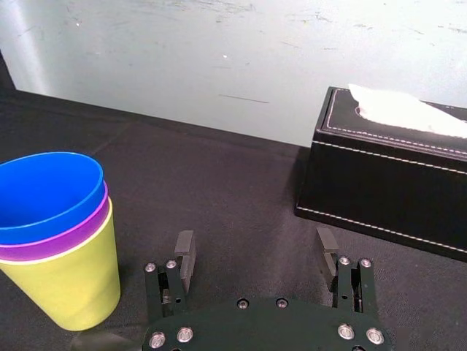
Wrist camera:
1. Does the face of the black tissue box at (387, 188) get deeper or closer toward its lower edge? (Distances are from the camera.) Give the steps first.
Normal (right, down, forward): (-0.35, 0.54, -0.76)
Result: deeper
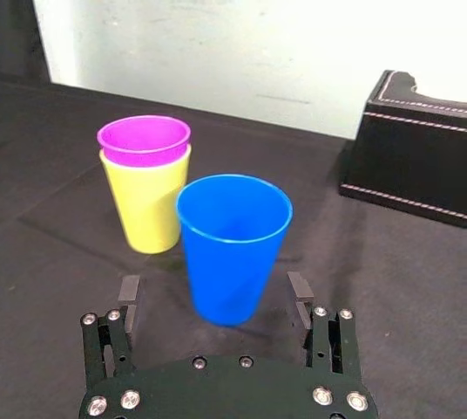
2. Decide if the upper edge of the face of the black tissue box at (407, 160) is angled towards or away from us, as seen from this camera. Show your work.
Normal (right, down, forward): (-0.44, 0.52, -0.74)
Result: towards us
